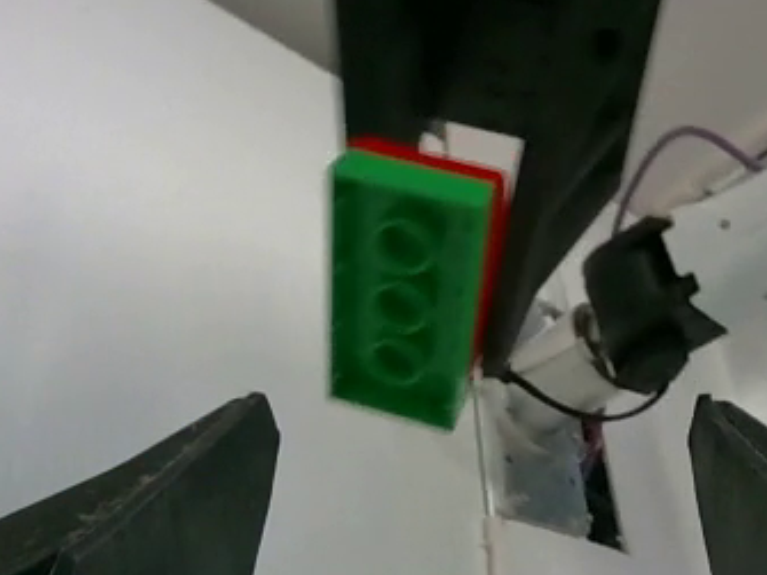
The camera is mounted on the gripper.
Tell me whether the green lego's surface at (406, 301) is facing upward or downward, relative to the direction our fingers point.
Up.
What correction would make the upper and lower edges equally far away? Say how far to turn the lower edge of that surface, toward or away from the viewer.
Turn it 36 degrees toward the viewer.
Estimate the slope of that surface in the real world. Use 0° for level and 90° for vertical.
89 degrees.
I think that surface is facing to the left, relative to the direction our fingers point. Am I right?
Yes.
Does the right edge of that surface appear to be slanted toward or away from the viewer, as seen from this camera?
Toward.
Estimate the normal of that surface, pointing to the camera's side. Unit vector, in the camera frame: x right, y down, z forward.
(-0.28, 0.56, -0.78)
